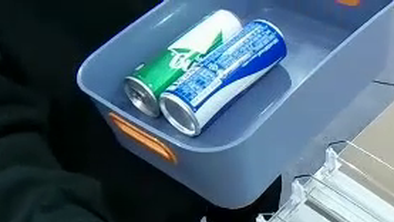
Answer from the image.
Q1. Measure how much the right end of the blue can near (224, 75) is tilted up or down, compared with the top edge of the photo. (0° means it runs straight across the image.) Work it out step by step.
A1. Ends: right (280, 31); left (170, 121)
Result: 39 deg up

